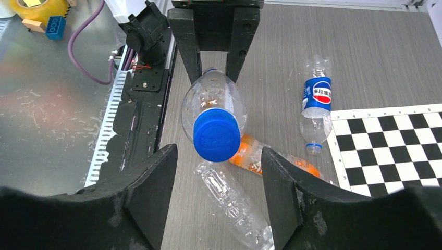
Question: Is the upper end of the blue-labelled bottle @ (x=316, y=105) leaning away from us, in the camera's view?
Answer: Yes

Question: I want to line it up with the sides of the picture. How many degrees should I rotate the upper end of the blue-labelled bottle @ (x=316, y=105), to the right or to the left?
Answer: Turn it 3° to the left

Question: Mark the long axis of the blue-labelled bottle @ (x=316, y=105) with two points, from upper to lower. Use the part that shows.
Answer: (x=319, y=54) and (x=314, y=154)

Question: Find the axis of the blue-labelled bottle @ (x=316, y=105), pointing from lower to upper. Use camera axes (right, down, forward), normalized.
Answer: [0.17, -0.94, 0.30]

